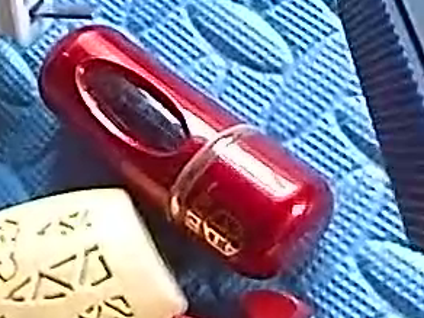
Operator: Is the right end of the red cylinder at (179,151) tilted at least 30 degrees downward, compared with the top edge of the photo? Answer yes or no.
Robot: yes
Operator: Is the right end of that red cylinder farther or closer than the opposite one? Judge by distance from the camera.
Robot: closer
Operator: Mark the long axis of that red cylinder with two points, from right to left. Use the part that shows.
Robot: (308,250) and (55,44)
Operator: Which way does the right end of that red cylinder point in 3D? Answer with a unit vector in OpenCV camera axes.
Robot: x=0.70, y=0.59, z=-0.41
